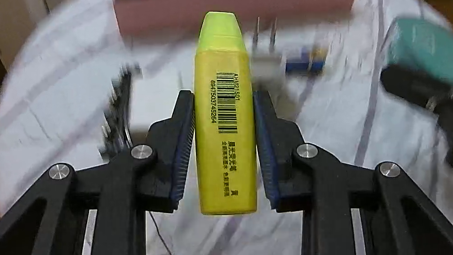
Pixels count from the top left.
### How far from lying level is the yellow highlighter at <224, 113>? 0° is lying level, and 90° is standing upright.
17°

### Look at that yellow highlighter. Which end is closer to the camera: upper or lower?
lower

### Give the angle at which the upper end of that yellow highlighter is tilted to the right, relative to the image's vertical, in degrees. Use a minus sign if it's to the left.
-2

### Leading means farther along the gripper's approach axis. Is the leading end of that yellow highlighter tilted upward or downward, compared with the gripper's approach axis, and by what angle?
up by 37°

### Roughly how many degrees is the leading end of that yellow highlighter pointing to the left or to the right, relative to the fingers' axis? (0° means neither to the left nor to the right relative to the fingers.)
left by 2°

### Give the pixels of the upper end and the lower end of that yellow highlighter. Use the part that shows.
<221, 11> and <228, 214>

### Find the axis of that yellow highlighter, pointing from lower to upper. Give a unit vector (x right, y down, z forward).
(-0.04, -0.95, 0.29)

